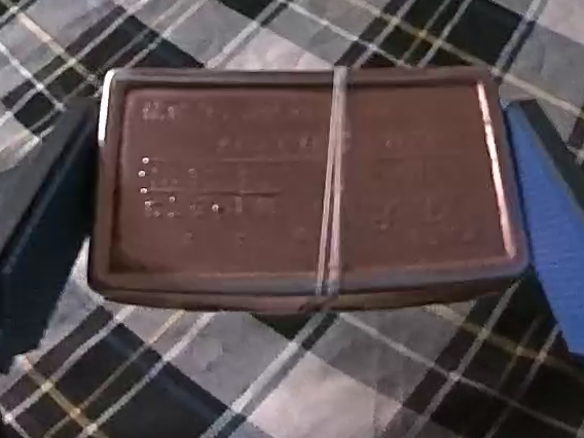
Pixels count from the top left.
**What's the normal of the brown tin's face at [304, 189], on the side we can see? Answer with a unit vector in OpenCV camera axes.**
x=0.02, y=-0.25, z=-0.97

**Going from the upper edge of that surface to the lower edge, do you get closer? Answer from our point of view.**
yes

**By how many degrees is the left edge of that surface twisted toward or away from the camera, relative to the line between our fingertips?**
toward the camera by 1°

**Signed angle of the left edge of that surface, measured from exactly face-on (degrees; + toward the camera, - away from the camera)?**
3

